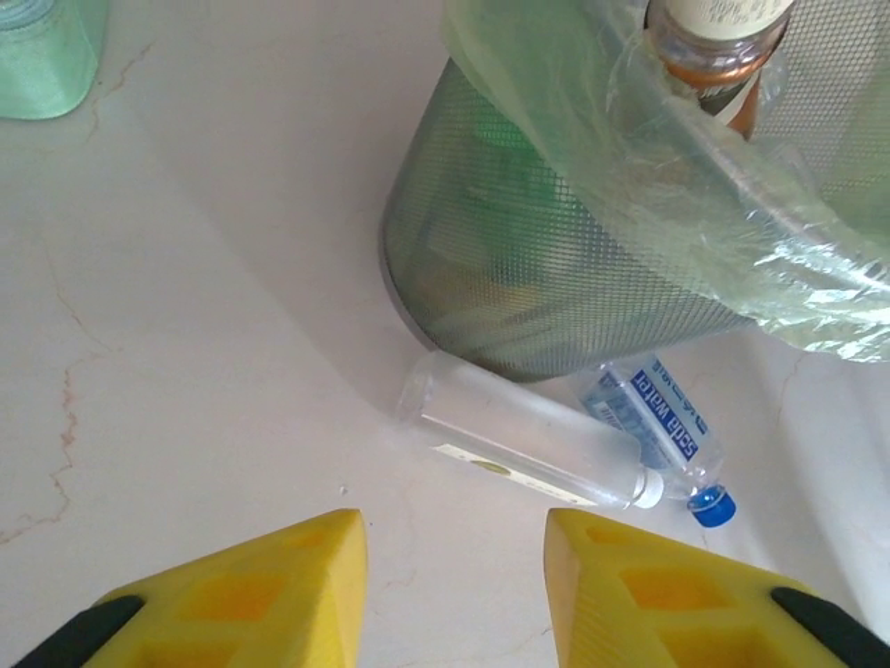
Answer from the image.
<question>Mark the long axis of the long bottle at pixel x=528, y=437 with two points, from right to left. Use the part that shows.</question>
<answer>x=661, y=497 and x=406, y=381</answer>
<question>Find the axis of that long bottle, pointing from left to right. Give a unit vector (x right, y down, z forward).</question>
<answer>x=0.88, y=0.43, z=0.19</answer>
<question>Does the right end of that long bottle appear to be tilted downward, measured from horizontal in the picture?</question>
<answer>Yes.</answer>
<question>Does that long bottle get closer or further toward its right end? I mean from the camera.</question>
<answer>Further.</answer>
